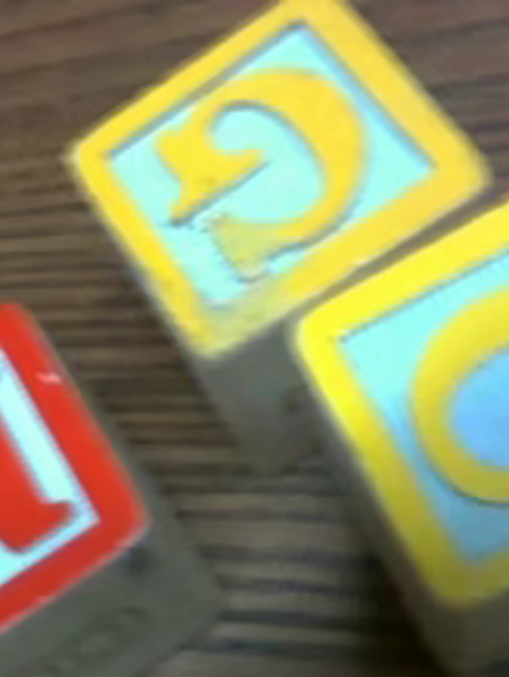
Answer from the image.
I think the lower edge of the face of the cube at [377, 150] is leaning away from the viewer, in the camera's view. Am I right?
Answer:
no
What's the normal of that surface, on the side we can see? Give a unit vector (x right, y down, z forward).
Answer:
x=-0.19, y=-0.45, z=-0.87
